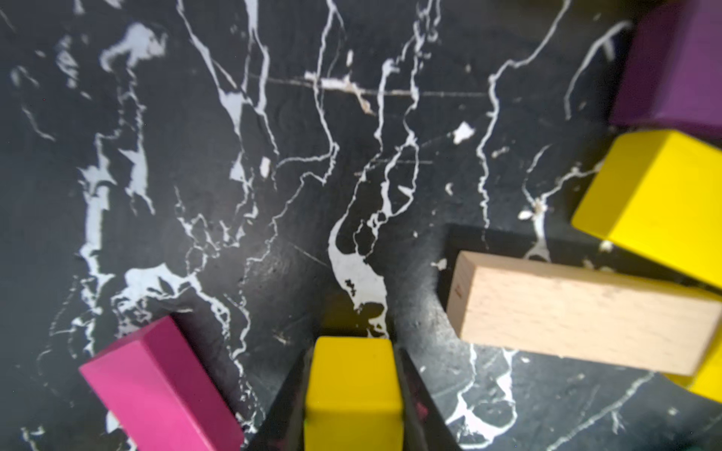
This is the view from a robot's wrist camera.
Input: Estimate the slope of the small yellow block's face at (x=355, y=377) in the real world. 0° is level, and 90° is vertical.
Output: 81 degrees.
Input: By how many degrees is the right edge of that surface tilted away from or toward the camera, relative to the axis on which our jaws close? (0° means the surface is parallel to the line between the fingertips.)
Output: Away by 2 degrees.
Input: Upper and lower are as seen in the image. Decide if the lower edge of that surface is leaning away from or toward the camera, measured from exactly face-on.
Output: Toward.
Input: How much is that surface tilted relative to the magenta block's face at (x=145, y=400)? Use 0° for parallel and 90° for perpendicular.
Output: 80 degrees.
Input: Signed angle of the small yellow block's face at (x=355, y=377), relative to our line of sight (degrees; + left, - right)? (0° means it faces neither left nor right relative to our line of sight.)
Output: -2
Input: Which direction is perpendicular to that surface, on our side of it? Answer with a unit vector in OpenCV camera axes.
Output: (0.04, -0.92, -0.39)
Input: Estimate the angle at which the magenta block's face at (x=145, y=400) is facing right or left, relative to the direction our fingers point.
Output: Left by 2 degrees.
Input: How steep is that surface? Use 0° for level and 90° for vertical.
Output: 0 degrees.
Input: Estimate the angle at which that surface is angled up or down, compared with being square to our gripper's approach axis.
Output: Up by 15 degrees.
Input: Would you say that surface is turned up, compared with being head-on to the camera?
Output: No.
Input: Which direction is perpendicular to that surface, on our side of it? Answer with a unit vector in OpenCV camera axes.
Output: (-0.01, 0.23, -0.97)
